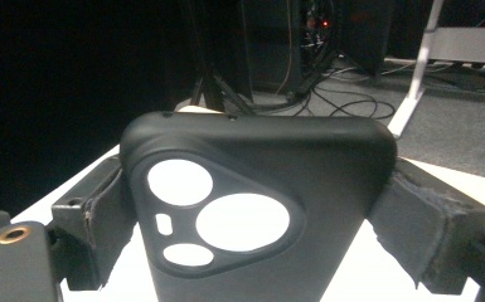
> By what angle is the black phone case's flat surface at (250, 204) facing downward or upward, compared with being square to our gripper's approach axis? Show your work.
Normal (right, down, forward): x=0.08, y=0.49, z=-0.87
Fingers: x=-0.07, y=-0.31, z=0.95
Result: downward by 12 degrees
